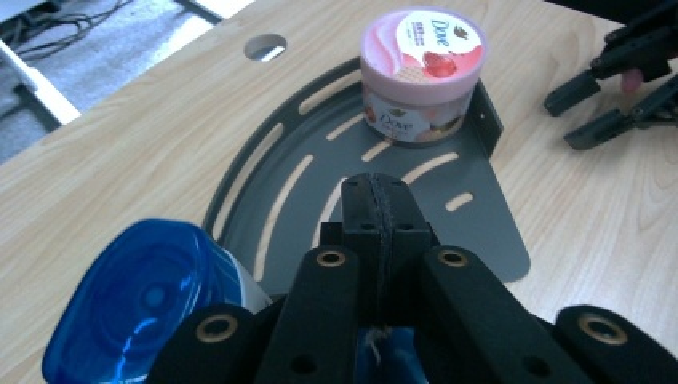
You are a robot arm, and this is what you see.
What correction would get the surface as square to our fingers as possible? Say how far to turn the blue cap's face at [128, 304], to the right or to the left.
Turn it 5° right.
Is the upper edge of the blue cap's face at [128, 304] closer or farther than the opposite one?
Farther.
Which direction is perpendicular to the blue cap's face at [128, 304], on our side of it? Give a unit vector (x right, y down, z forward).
x=-0.06, y=-0.45, z=-0.89
